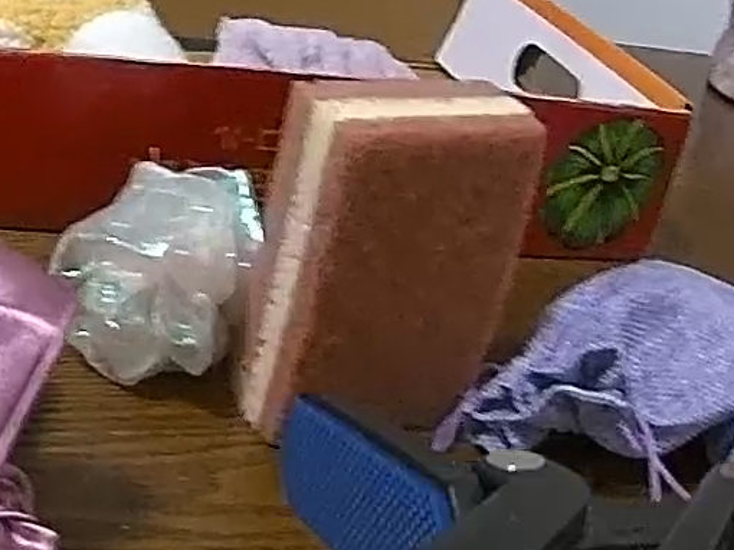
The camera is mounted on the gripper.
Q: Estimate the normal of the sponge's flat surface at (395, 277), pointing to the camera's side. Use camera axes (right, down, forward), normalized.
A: (0.48, 0.49, -0.73)
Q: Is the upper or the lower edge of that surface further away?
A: Lower
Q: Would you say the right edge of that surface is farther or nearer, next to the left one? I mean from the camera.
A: Farther
